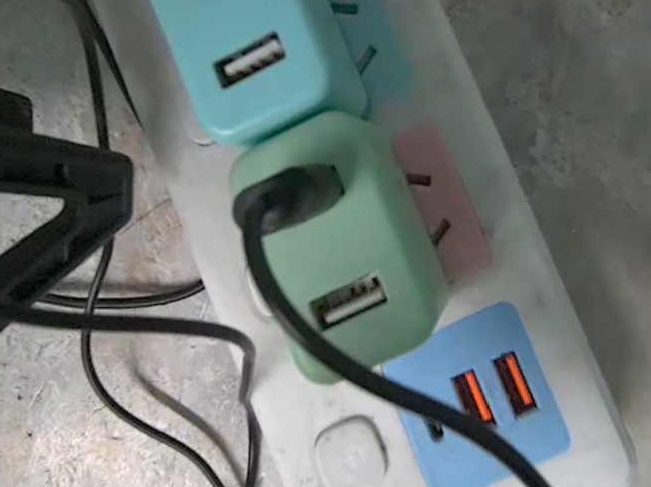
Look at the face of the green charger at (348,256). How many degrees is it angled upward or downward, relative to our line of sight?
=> 7° downward
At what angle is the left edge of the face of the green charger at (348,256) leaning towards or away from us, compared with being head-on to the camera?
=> 7° away from us
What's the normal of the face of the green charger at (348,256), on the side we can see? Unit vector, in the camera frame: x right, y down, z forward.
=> [-0.15, 0.11, -0.98]
